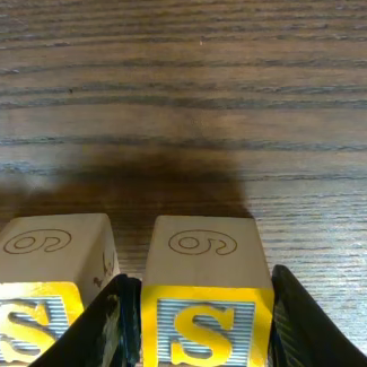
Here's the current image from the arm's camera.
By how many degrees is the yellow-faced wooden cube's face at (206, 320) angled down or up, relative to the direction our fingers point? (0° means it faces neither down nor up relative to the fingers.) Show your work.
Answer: Normal (right, down, forward): (-0.09, 0.38, -0.92)
Fingers: (0.02, -0.49, 0.87)
Result: 7° up
